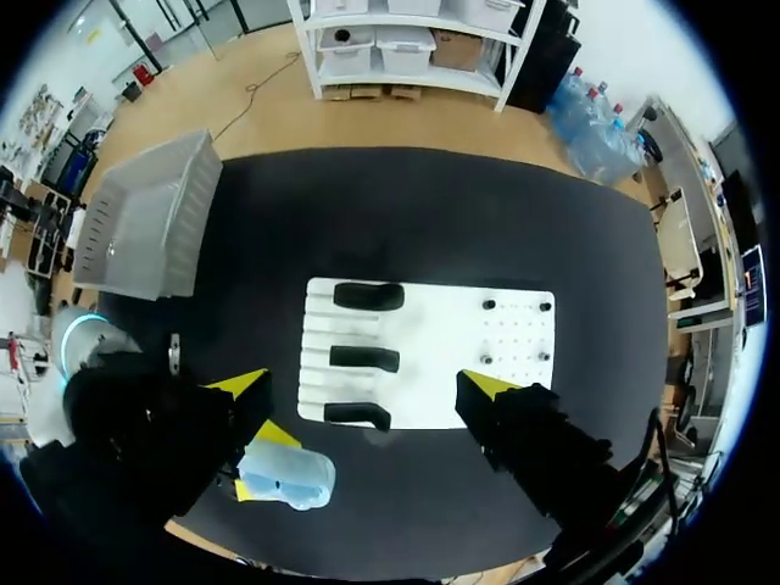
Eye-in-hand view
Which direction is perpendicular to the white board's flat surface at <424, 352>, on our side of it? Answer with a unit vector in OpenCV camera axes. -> (0.03, -0.15, -0.99)
